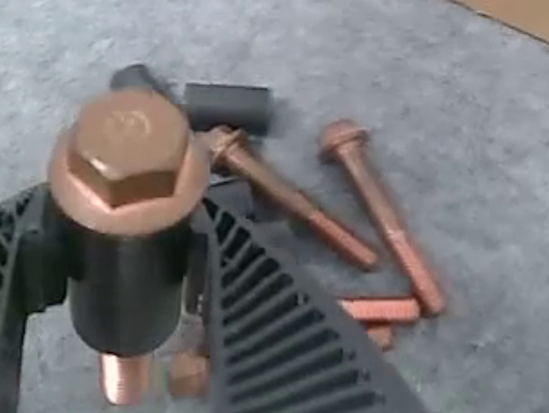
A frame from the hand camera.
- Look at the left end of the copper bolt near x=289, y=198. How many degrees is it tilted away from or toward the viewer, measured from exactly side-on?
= 7 degrees away
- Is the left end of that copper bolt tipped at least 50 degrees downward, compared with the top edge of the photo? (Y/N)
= N
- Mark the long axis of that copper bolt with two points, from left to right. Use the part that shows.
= x=208, y=134 and x=375, y=265
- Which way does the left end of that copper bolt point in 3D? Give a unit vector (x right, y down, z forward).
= (-0.78, -0.62, 0.13)
